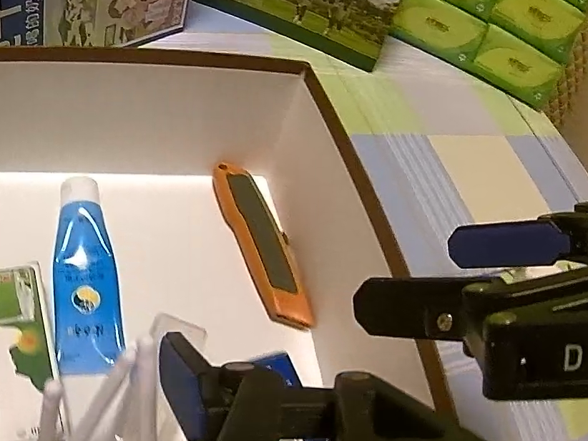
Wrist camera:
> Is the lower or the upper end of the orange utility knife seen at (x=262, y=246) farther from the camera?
Upper.
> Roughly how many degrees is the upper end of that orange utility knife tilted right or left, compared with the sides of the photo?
24° left.
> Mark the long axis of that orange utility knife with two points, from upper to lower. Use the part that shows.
(x=223, y=161) and (x=298, y=333)
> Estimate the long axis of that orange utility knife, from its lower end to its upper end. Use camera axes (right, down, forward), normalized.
x=-0.40, y=-0.80, z=0.45
